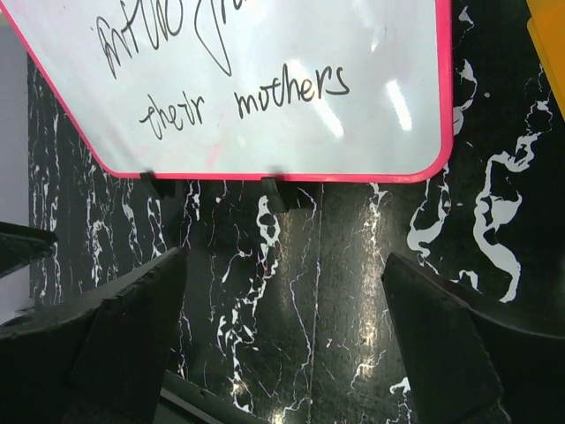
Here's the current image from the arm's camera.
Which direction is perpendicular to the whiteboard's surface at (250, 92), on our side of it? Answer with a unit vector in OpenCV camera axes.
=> [-0.47, 0.58, -0.67]
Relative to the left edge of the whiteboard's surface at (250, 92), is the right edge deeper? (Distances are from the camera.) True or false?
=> false
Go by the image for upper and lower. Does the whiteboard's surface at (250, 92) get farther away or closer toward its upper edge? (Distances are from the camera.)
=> closer
